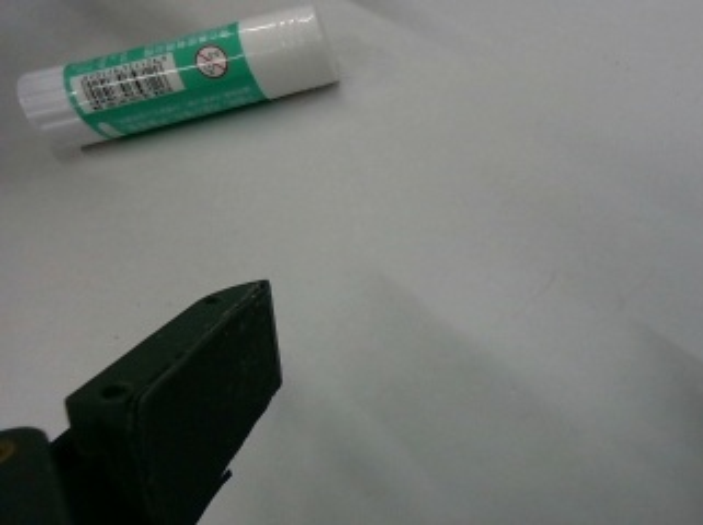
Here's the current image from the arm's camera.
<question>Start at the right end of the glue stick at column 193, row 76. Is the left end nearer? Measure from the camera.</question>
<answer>No</answer>
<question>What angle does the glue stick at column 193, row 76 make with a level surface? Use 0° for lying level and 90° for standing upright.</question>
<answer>0°</answer>
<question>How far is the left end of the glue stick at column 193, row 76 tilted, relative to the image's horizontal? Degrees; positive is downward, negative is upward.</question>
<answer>14</answer>
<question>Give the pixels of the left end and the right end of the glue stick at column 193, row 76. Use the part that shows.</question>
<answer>column 27, row 116 and column 327, row 42</answer>
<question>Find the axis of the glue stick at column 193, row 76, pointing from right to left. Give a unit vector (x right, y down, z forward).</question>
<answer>x=-0.95, y=0.27, z=0.16</answer>
